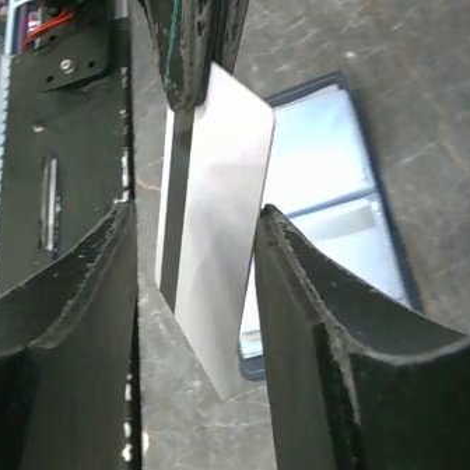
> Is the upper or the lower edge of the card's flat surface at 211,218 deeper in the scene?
lower
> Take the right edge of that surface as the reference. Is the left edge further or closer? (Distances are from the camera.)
further
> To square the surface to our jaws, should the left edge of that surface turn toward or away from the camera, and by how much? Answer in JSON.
{"turn": "toward", "degrees": 63}
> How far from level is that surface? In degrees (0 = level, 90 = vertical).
46°
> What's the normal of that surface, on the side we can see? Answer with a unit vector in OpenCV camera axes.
x=-0.87, y=0.18, z=-0.46
